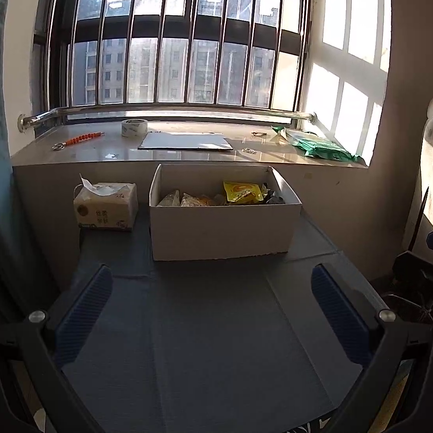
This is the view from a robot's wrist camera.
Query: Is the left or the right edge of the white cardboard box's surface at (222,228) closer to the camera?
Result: Left
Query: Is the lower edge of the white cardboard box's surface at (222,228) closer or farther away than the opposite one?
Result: Farther away
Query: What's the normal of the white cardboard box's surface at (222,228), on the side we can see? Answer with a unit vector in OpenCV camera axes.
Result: (0.21, 0.53, -0.82)
